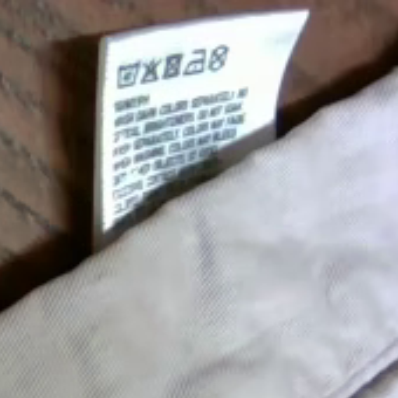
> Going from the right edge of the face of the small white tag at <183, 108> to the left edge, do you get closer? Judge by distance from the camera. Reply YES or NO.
YES
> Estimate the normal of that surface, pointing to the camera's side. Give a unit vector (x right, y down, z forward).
[0.73, 0.06, -0.68]
